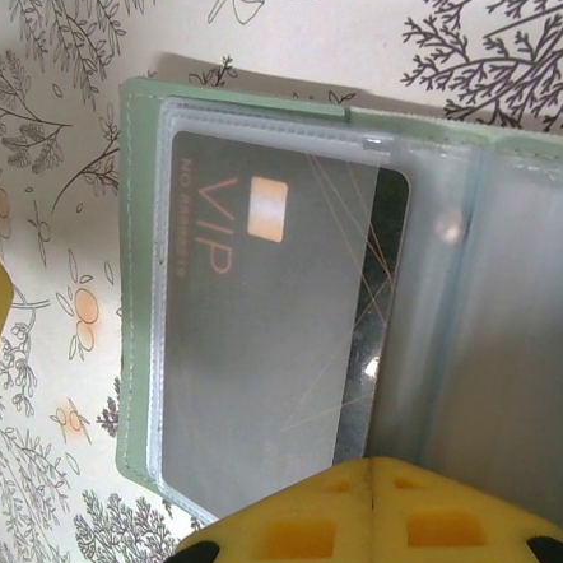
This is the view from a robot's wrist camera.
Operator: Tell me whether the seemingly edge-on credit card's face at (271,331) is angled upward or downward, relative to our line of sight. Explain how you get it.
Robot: Normal (right, down, forward): x=-0.64, y=0.13, z=-0.76
Result: down
